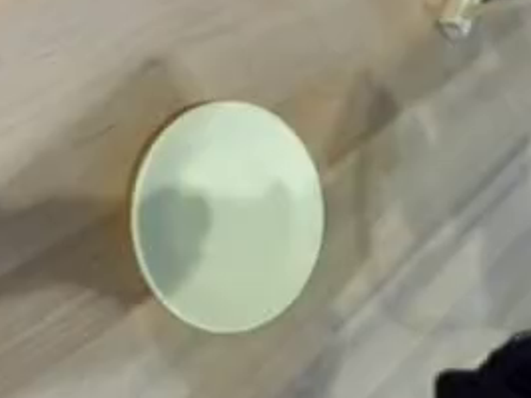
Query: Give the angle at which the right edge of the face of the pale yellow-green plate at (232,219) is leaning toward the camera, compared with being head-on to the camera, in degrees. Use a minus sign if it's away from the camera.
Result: -36
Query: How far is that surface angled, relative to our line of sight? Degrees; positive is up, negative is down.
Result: -4
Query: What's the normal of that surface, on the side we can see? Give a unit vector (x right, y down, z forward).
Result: [0.62, 0.04, -0.79]
